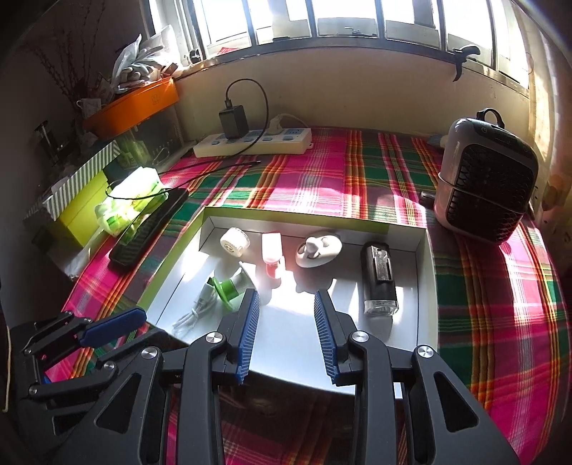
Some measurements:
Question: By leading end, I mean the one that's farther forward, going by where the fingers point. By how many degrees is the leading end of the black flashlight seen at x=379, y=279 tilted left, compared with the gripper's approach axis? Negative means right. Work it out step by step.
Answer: Ends: upper x=374, y=241; lower x=381, y=317
Axis, lower to upper (right, down, forward): [0.14, -0.75, 0.64]
Fingers: [-0.01, -0.22, 0.97]
Result: -10

